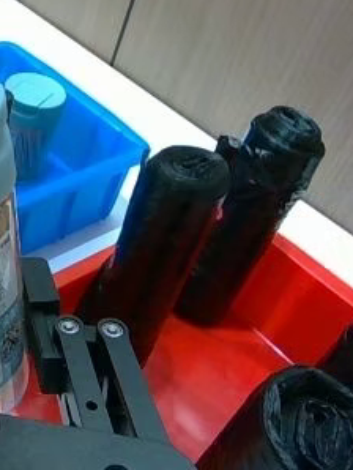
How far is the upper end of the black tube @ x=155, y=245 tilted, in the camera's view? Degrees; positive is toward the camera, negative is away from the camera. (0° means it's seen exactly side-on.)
39
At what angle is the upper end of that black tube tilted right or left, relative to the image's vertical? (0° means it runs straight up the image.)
right by 25°
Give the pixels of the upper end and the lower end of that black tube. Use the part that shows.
x=201, y=148 and x=108, y=344
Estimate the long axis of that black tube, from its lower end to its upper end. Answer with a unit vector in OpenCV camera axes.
(0.36, -0.72, -0.60)
